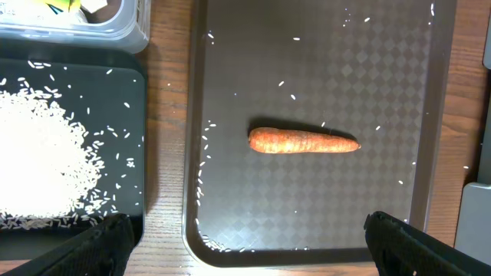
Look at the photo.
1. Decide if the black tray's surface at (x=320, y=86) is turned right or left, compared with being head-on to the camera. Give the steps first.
Normal (right, down, forward): (0.16, 0.09, -0.98)
Result: right
